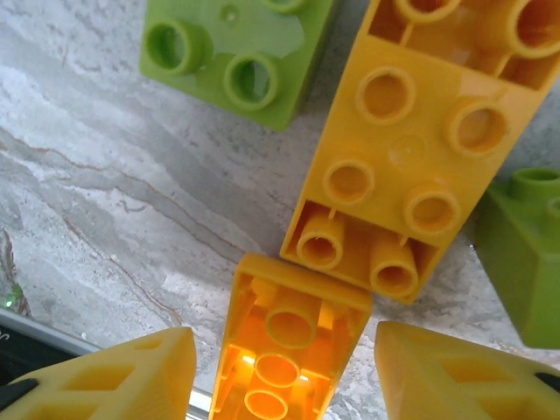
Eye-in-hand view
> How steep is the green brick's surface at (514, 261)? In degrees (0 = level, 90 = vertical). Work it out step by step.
Normal (right, down, forward): [-0.97, 0.01, 0.23]
Up: [-0.23, 0.42, -0.88]
Result: 89°
